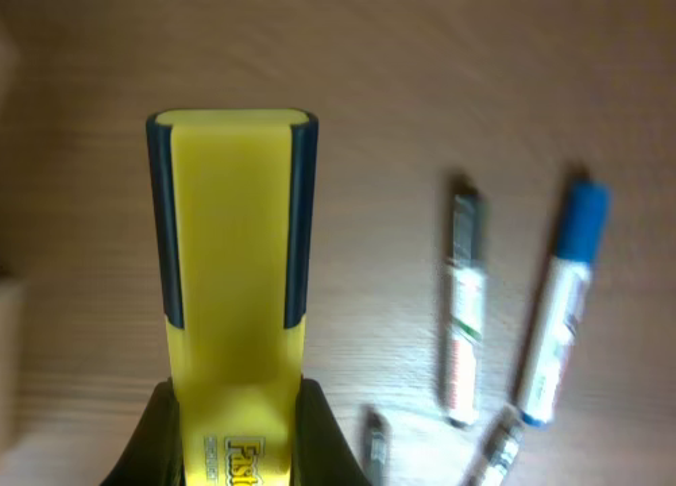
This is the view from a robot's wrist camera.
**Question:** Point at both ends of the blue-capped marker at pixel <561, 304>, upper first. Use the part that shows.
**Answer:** <591, 182> and <531, 425>

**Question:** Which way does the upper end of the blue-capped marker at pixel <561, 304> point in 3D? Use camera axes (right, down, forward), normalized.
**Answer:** x=0.06, y=-0.95, z=-0.31

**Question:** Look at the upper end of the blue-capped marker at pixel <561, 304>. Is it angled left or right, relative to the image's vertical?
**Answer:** right

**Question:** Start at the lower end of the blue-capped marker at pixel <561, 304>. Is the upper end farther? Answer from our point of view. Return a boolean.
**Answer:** false

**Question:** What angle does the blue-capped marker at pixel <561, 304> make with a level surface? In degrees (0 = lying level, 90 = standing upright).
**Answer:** 1°

